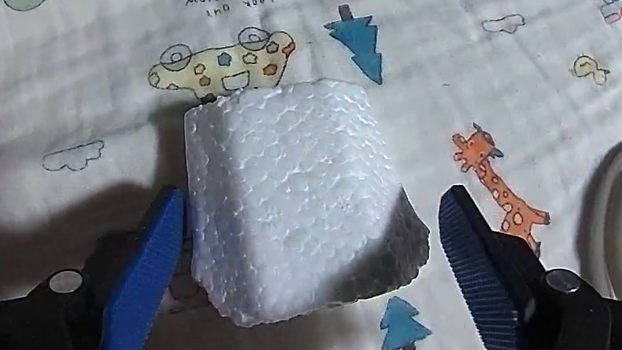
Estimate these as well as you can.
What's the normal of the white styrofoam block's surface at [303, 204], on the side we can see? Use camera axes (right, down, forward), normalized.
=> [0.10, -0.27, -0.96]
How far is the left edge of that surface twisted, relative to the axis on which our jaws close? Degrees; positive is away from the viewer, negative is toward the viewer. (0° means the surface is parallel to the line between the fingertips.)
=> -5
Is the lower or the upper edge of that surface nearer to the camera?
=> lower
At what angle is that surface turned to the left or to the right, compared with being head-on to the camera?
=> right by 5°
